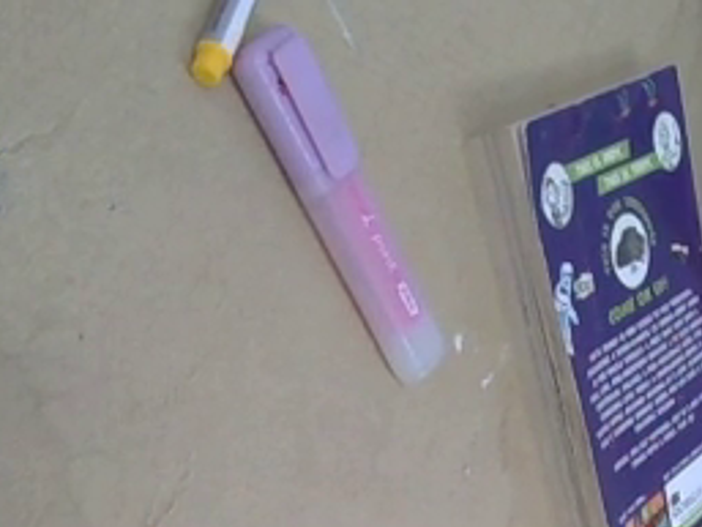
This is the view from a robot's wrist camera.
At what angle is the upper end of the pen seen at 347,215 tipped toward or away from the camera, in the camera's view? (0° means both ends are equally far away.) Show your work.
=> Ends: upper 260,35; lower 425,377
Axis, lower to upper (right, down, forward): [-0.44, -0.84, -0.33]
Result: Toward the camera by 17°
